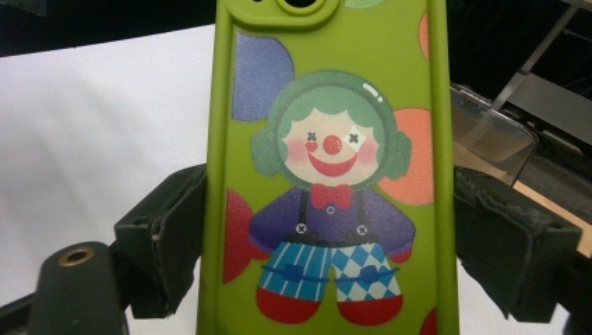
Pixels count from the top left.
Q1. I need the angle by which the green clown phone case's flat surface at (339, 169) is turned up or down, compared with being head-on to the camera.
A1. 6° up.

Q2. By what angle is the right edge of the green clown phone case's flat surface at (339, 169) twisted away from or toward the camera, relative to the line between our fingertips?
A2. 4° toward.

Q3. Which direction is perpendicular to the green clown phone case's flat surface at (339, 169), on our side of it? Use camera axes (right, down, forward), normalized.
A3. x=-0.05, y=-0.12, z=-0.99

